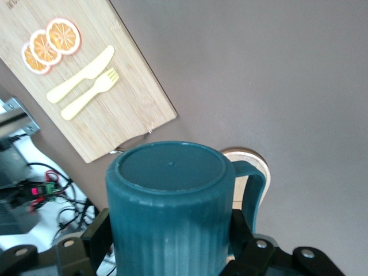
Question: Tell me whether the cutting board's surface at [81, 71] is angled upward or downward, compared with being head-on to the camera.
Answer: Downward

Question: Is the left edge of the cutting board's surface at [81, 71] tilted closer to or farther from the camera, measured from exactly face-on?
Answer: Farther from the camera

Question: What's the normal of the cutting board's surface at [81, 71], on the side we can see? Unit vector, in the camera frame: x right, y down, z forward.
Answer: (-0.12, 0.42, -0.90)

